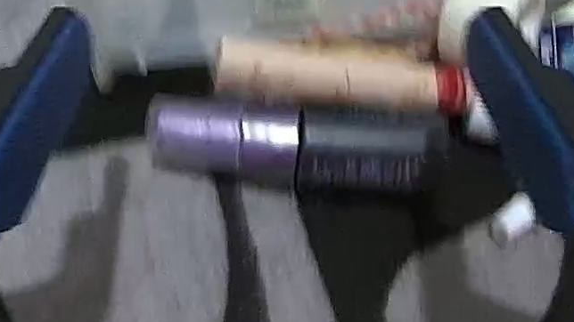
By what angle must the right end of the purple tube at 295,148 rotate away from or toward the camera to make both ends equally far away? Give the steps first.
Ends: right 446,156; left 146,126
Axis, left to right (right, down, forward): [0.99, 0.12, -0.04]
Result: Turn it away from the camera by 2°.
